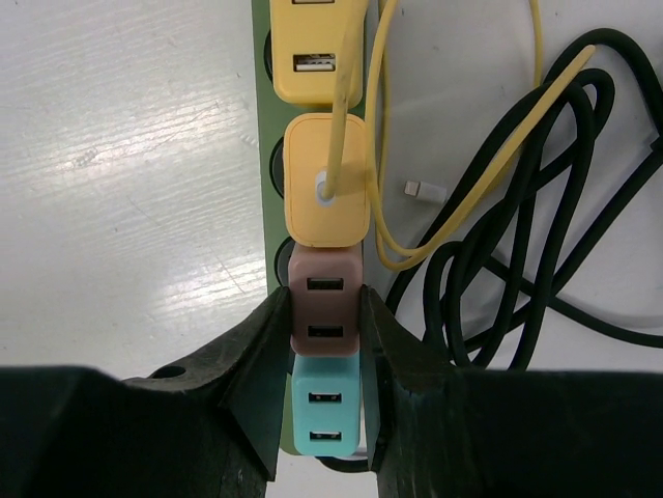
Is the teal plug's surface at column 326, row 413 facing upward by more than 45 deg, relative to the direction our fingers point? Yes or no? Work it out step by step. Normal (right, down, forward): [0.01, 0.29, -0.96]
Fingers: [0.02, -0.77, 0.64]
Result: No
